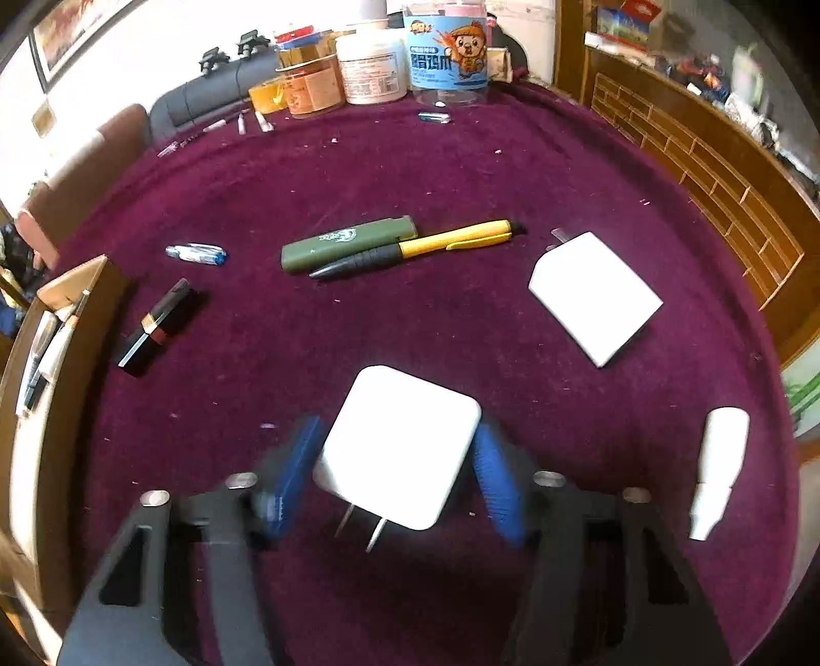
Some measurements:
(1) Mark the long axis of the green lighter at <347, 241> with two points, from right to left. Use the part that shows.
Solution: <414, 222> and <281, 264>
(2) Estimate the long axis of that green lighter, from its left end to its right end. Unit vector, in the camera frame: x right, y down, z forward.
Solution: (0.95, -0.30, 0.08)
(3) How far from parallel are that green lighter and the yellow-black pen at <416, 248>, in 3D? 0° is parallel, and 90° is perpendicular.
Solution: 2°
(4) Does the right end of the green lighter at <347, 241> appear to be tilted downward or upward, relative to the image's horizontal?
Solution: upward
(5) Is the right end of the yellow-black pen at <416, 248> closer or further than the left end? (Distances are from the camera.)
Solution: further
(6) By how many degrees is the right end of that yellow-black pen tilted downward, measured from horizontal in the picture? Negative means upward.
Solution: -13
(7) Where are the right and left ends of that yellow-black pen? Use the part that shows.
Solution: <523, 226> and <310, 276>
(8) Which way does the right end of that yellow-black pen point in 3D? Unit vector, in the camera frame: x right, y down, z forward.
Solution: (0.96, -0.26, 0.09)
